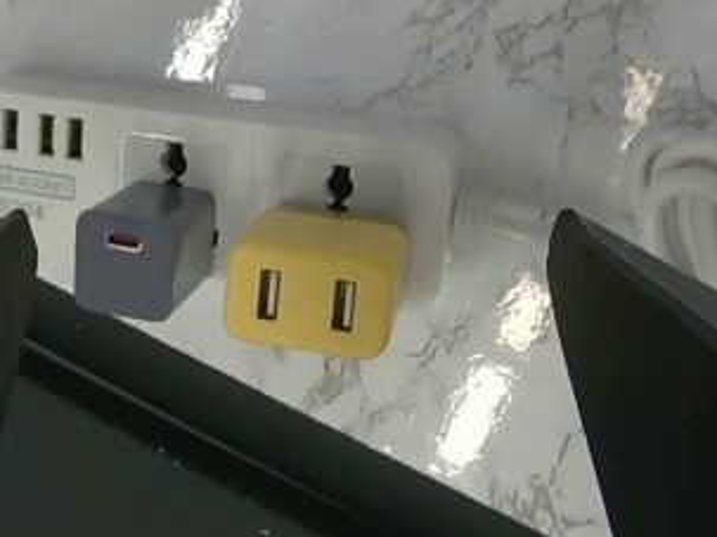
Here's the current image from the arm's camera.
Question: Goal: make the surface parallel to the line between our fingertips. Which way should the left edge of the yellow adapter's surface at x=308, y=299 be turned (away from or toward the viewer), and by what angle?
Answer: turn it toward the viewer by 10°

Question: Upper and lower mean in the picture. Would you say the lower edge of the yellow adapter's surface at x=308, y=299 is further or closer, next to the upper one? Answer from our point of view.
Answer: further

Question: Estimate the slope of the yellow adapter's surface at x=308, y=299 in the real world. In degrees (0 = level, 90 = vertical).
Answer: 6°

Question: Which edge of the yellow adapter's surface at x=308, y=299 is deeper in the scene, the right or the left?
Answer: the left edge

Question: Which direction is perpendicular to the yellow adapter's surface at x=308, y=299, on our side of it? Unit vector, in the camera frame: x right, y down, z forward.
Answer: (-0.11, 0.23, -0.97)

